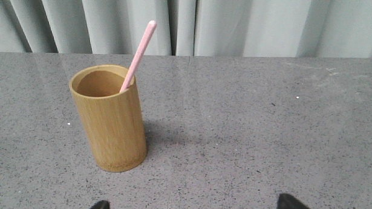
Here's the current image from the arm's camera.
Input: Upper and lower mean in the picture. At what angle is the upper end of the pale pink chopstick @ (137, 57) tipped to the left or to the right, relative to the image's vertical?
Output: 24° right
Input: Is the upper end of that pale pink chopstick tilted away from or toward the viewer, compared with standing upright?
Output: toward
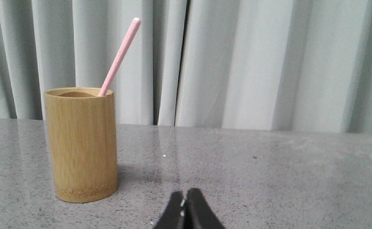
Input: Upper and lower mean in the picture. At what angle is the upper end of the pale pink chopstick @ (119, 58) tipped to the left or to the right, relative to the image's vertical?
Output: 26° right
